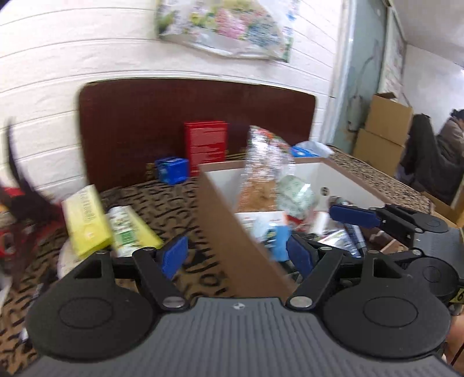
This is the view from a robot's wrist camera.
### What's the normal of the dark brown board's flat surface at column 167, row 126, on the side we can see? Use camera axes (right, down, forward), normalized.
x=0.61, y=0.43, z=-0.67

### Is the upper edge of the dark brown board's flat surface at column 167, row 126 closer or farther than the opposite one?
Closer

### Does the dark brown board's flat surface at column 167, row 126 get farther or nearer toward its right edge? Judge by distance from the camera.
Farther

